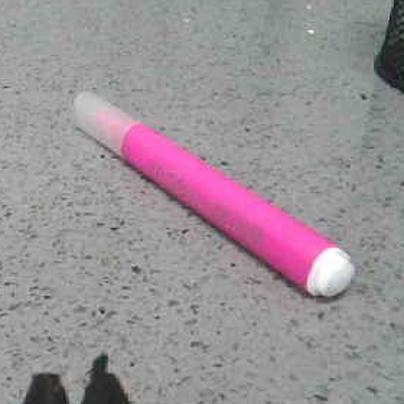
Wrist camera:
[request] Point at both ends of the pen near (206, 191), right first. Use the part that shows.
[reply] (348, 285) and (73, 102)
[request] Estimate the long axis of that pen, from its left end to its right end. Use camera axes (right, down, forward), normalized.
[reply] (0.62, 0.44, -0.65)
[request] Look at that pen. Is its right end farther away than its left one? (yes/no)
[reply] no
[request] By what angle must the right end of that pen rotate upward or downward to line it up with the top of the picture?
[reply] turn it up by 34°
